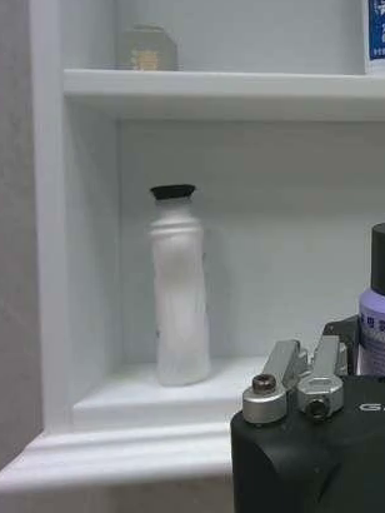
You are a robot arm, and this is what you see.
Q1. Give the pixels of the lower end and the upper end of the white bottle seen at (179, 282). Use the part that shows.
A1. (186, 384) and (174, 184)

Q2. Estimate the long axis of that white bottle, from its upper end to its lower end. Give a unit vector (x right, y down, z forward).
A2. (0.06, 0.99, 0.08)

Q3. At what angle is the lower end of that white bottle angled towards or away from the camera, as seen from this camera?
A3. Away by 7°.

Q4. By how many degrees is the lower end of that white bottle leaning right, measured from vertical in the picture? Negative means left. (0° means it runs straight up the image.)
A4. 3

